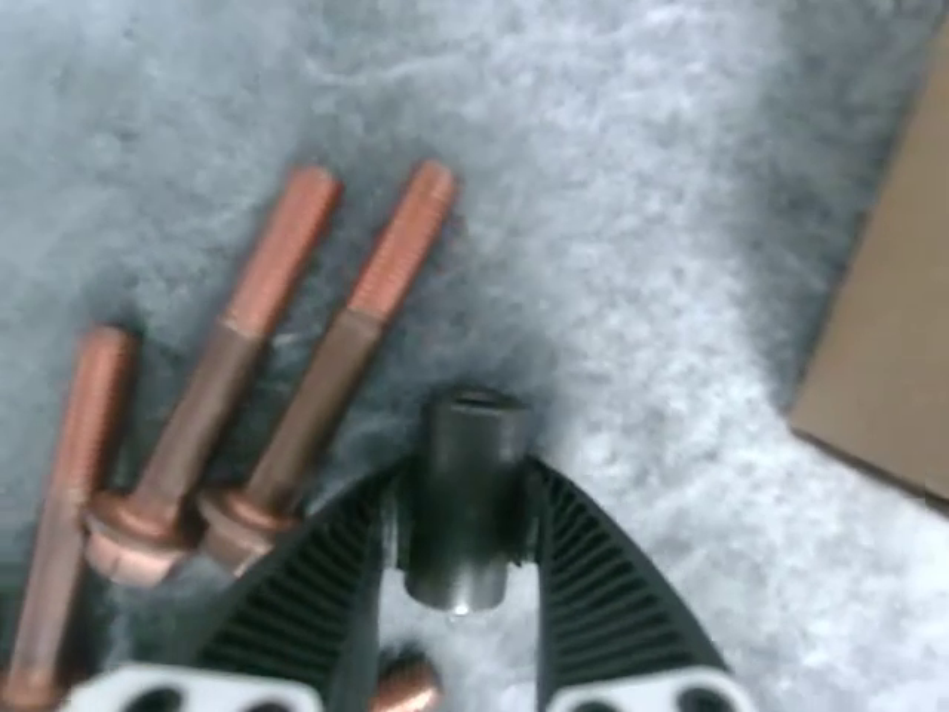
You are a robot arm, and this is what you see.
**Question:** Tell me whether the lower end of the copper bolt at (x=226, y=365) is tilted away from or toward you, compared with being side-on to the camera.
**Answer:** Away

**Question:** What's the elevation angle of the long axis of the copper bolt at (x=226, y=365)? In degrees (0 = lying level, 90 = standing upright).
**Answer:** 5 degrees

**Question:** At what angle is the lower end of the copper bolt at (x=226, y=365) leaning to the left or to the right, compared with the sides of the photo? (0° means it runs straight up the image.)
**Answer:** 27 degrees left

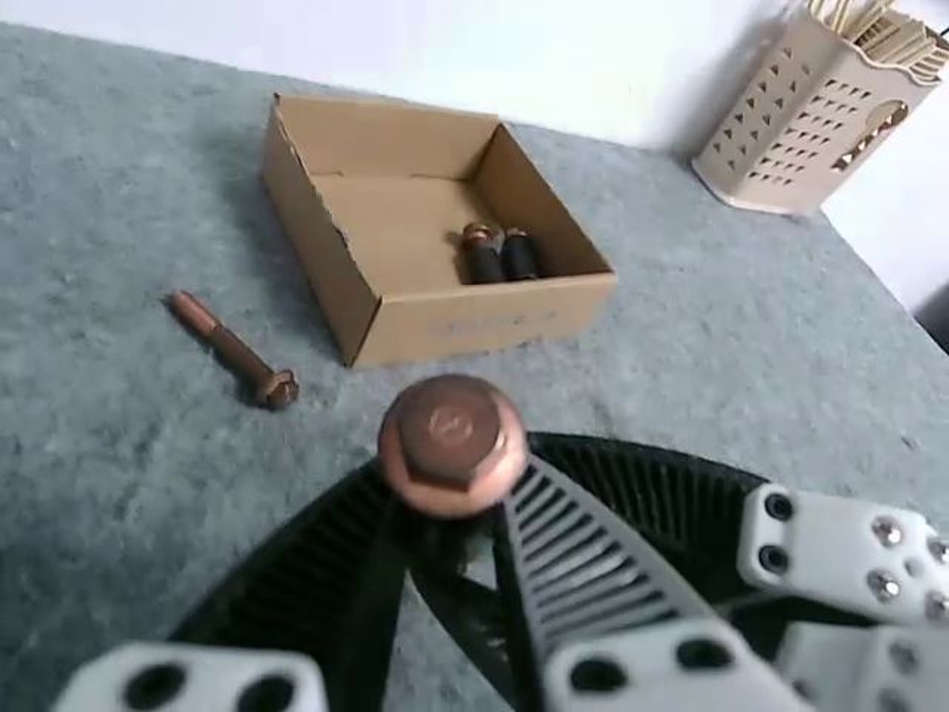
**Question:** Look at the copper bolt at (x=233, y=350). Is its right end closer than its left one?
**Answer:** Yes

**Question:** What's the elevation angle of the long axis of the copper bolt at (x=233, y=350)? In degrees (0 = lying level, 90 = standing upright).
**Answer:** 4 degrees

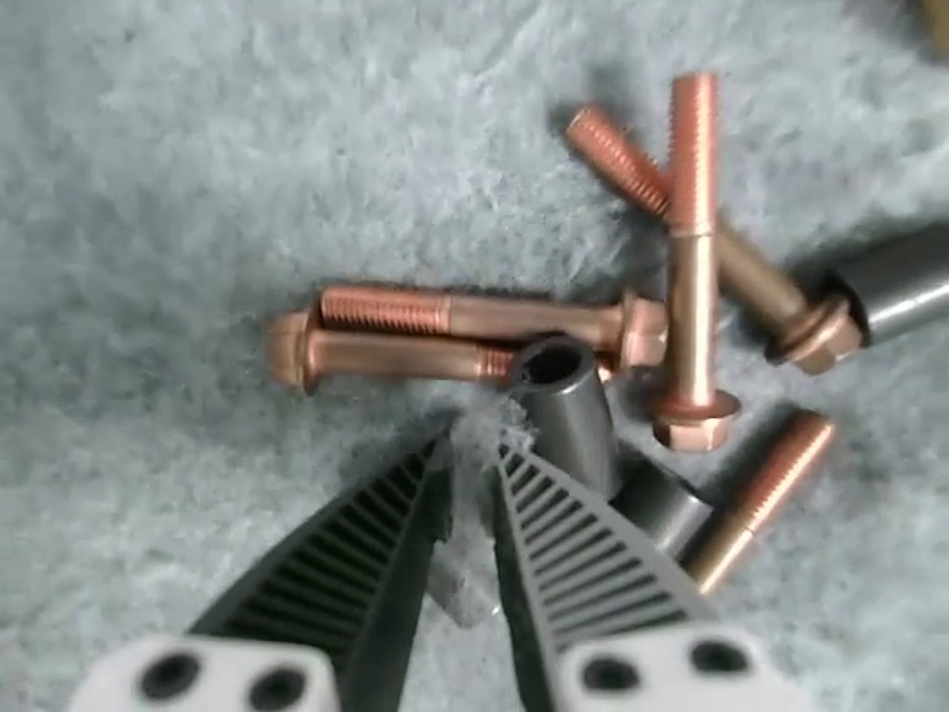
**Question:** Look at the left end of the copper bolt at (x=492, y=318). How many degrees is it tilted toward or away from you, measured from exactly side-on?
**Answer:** 5 degrees away

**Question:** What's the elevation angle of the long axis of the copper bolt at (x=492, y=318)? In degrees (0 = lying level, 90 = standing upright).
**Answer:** 3 degrees

